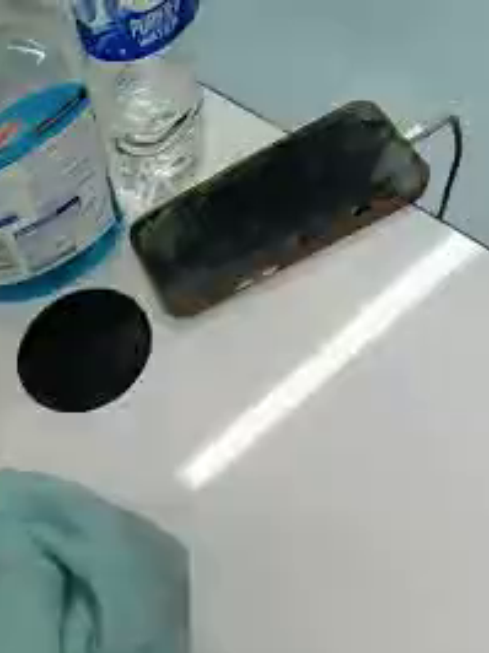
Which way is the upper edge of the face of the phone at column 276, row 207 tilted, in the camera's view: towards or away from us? Away.
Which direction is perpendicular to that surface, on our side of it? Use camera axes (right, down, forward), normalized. [0.00, -0.59, -0.81]
